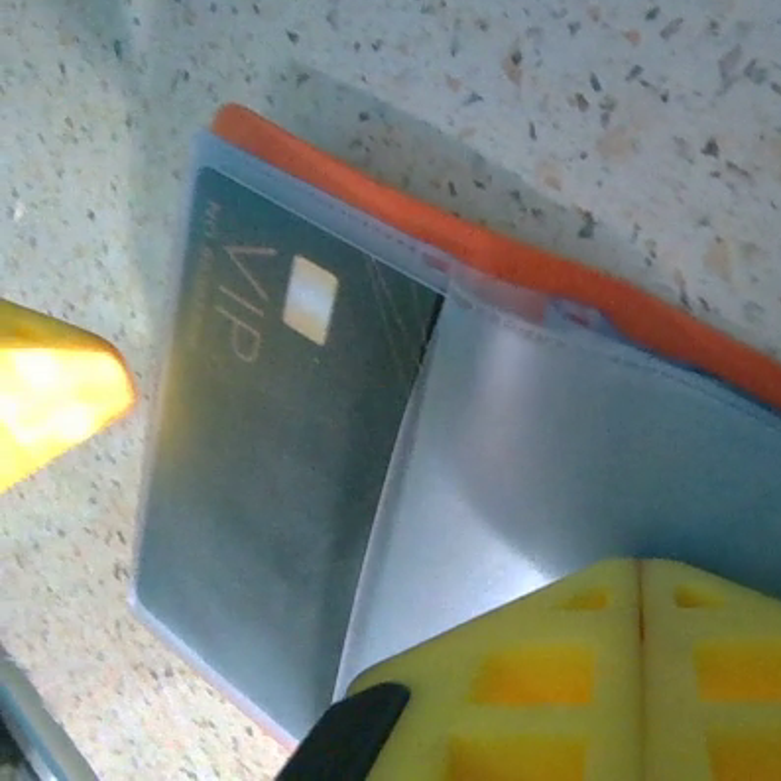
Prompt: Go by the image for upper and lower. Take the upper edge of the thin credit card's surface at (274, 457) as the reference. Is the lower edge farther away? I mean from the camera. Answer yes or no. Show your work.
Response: Normal (right, down, forward): x=-0.72, y=0.19, z=-0.67
Result: yes

